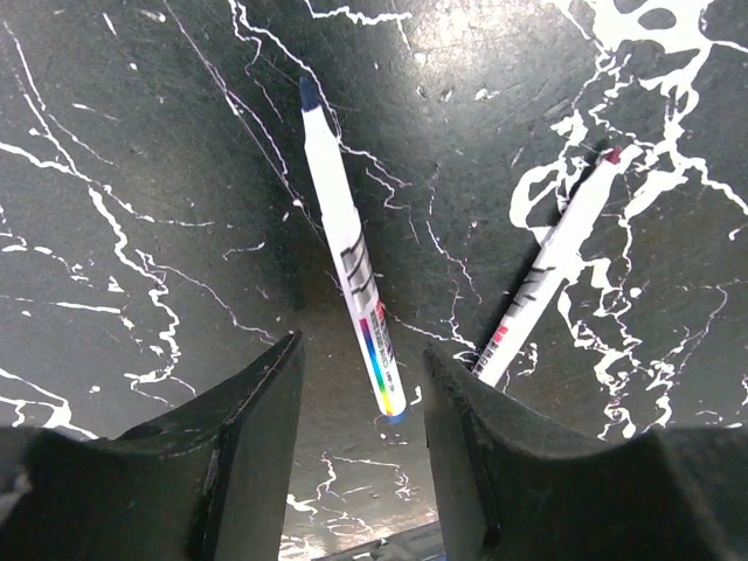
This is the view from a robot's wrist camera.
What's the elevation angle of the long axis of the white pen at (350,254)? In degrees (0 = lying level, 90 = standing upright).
3 degrees
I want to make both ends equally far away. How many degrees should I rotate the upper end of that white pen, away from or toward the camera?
Turn it away from the camera by 41 degrees
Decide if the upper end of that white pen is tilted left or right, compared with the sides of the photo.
Left
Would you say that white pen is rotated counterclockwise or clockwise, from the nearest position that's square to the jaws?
Counterclockwise
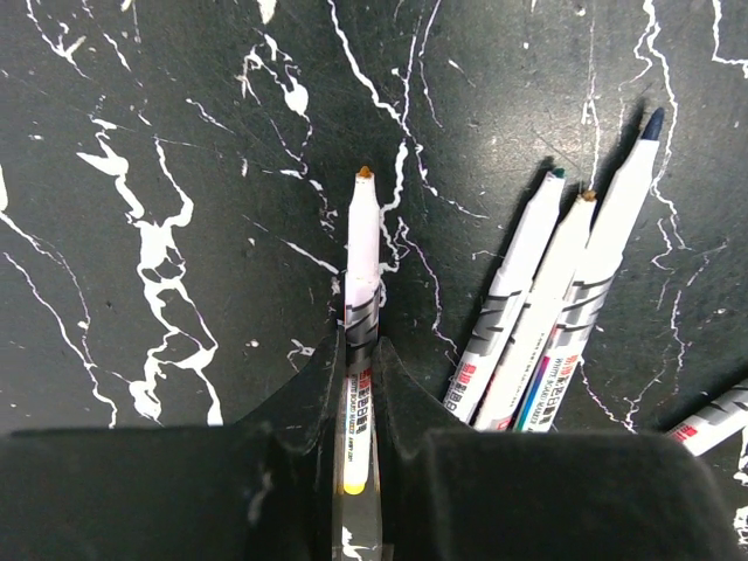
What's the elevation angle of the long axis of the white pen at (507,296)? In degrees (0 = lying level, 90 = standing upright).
3 degrees
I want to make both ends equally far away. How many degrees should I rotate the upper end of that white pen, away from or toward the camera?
Turn it away from the camera by 28 degrees
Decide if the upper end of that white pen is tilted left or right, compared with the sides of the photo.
Right
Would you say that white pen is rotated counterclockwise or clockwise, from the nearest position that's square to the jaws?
Clockwise
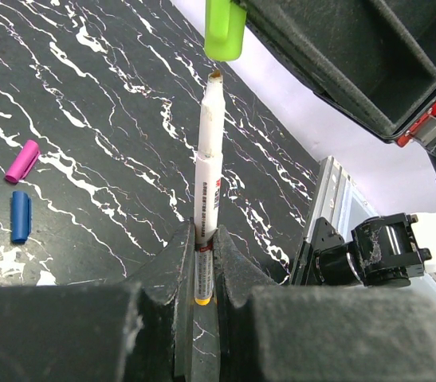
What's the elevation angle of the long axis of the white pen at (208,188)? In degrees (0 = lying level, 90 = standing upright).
52 degrees
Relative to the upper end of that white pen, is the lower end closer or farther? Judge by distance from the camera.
Farther
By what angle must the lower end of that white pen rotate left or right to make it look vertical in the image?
Turn it right by 4 degrees
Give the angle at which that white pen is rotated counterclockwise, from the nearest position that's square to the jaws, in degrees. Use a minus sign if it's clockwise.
-3
